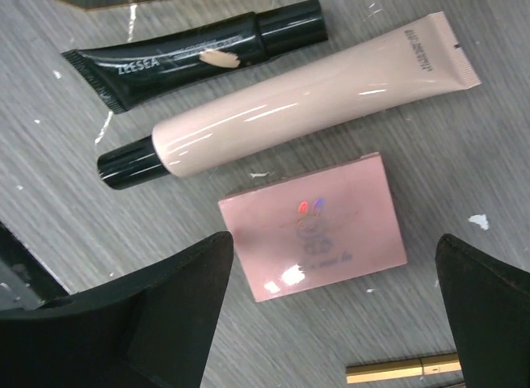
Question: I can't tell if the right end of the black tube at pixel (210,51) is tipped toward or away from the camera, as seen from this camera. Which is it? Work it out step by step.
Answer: Ends: right (323,17); left (82,90)
Axis, left to right (right, down, forward): [0.93, -0.27, -0.24]
Result: toward the camera

